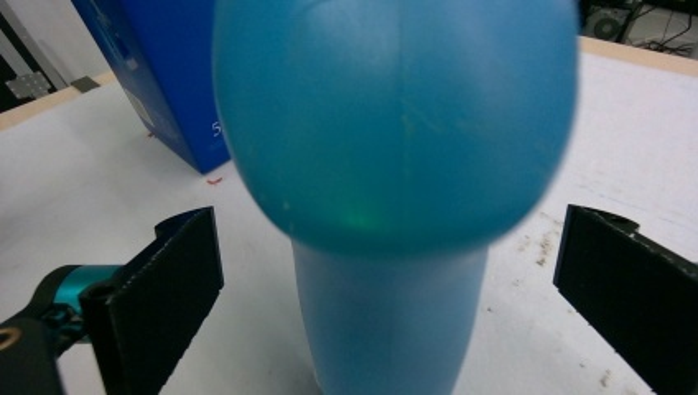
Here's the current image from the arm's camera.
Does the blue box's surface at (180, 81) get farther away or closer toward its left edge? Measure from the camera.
Closer.
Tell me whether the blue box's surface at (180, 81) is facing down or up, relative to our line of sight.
Down.
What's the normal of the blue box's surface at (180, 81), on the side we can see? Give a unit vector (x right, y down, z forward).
x=0.70, y=0.45, z=-0.55
